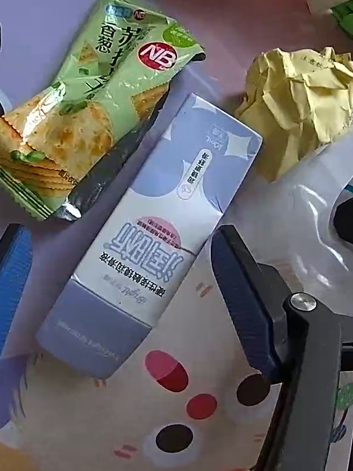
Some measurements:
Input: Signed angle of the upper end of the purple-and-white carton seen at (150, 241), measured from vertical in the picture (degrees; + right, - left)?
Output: 32
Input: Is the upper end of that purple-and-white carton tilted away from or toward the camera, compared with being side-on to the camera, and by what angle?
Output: 5° away
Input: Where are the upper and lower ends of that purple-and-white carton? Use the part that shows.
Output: (226, 112) and (66, 364)
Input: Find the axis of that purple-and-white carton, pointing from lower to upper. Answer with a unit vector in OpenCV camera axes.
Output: x=0.51, y=-0.85, z=0.12
